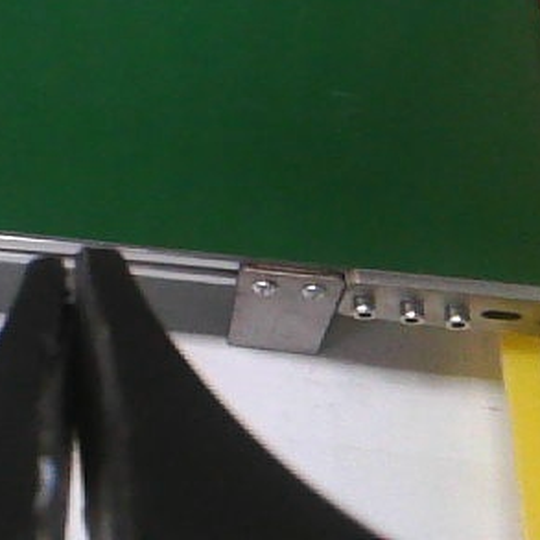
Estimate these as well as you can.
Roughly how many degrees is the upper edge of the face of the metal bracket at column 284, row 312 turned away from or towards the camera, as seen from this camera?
67 degrees towards.
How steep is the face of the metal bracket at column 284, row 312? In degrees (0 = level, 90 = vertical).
89 degrees.
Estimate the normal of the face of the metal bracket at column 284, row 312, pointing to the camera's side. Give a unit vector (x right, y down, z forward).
(-0.05, 0.90, -0.43)
